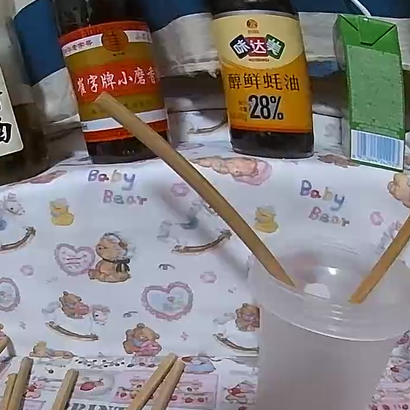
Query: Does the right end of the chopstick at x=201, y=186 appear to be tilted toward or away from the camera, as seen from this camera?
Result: Away.
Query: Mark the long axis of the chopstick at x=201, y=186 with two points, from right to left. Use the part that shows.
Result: x=291, y=289 and x=98, y=97
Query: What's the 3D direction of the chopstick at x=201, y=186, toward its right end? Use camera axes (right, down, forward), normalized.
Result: x=0.68, y=0.70, z=0.22
